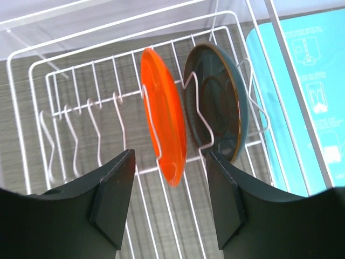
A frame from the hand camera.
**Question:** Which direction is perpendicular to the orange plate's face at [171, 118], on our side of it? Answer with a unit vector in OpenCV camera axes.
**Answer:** (-0.95, 0.20, -0.25)

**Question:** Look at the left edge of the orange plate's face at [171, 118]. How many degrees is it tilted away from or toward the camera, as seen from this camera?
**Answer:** 75° away

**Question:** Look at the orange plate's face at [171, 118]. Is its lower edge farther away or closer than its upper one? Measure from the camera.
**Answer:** farther away

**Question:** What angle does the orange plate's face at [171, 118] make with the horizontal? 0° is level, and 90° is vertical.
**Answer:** 73°

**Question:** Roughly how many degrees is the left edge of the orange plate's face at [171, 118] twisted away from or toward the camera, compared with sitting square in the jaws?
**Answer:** 71° away

